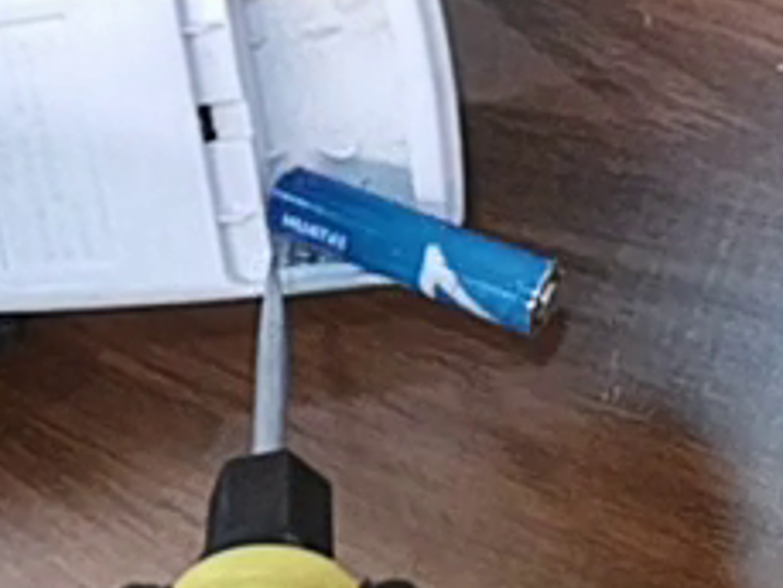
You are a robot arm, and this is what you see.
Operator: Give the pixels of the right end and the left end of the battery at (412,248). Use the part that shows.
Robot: (553,302) and (271,193)
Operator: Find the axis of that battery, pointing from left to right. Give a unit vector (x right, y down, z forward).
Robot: [0.87, 0.36, -0.35]
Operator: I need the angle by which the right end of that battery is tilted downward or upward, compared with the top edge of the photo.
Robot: Down by 21°
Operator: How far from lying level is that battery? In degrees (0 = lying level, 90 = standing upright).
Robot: 1°
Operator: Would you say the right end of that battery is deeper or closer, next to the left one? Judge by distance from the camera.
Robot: Closer
